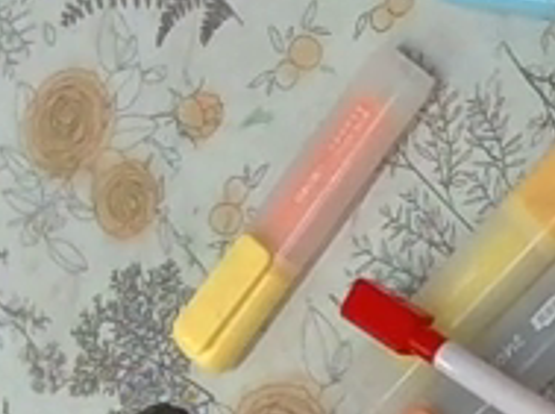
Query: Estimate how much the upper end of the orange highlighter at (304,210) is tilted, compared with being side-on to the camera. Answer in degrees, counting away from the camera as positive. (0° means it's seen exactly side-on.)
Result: -6
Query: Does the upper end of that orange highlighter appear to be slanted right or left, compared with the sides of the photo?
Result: Right
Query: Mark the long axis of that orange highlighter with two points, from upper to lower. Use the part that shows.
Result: (410,58) and (198,365)
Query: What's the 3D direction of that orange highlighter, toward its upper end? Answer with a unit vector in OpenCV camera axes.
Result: [0.56, -0.82, -0.12]
